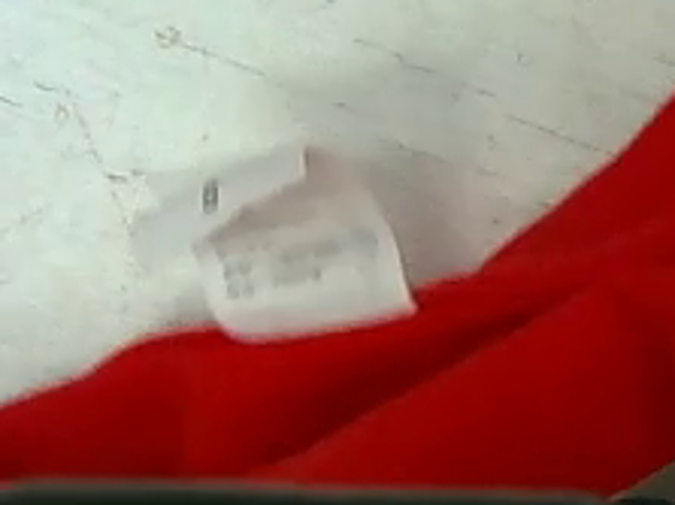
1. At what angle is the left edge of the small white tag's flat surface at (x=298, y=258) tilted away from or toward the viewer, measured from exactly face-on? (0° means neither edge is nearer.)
26 degrees away from the viewer
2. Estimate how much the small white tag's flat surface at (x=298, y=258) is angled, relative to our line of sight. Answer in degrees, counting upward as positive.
-1
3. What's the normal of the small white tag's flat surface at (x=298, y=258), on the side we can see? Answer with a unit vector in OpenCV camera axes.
[-0.41, 0.01, -0.91]
